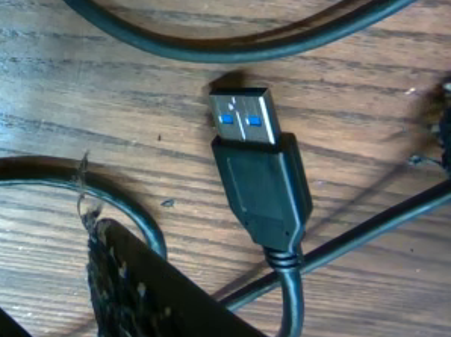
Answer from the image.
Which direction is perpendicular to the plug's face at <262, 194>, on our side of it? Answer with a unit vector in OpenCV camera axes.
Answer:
[-0.21, 0.68, -0.71]
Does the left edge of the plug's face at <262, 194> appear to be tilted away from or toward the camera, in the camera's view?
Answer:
Away.
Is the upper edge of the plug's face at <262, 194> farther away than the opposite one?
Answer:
No.
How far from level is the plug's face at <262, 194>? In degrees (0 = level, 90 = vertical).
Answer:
31 deg.
